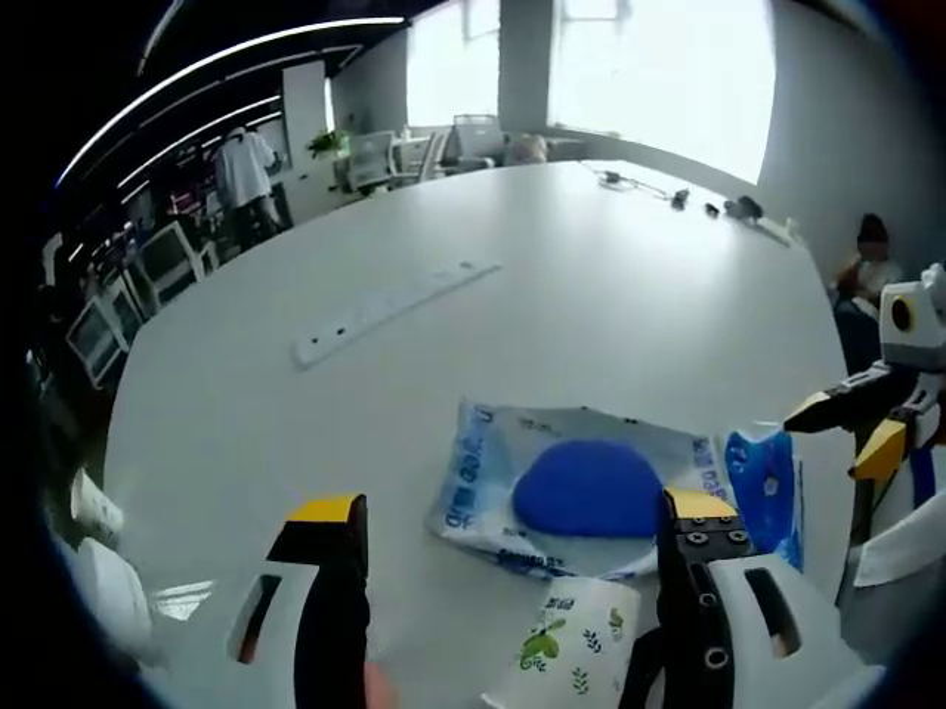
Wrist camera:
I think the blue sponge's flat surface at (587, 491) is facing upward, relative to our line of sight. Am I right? Yes.
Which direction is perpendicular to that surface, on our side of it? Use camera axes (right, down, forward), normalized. (-0.05, -0.70, -0.71)
